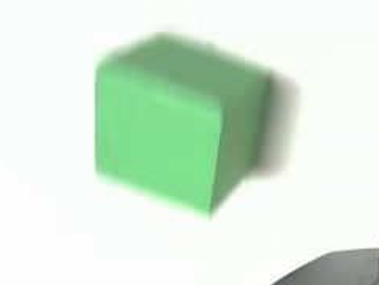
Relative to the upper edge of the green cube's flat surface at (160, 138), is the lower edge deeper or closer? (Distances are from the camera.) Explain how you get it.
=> Normal (right, down, forward): (-0.45, 0.35, -0.82)
Result: deeper
